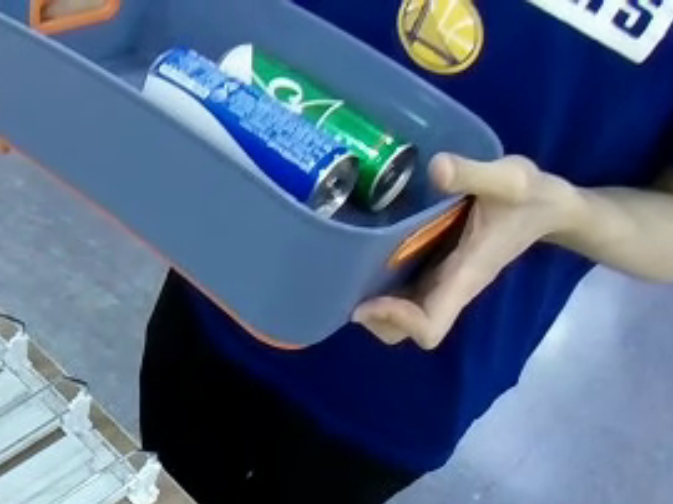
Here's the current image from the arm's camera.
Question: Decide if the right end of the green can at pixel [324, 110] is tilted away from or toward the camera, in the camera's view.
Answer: toward the camera

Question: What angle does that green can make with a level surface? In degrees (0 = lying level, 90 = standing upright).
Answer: 2 deg

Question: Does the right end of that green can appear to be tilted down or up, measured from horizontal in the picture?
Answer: down

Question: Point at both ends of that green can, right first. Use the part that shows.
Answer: [413, 179] and [232, 46]

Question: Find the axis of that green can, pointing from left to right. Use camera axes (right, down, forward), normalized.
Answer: x=0.68, y=0.61, z=-0.41

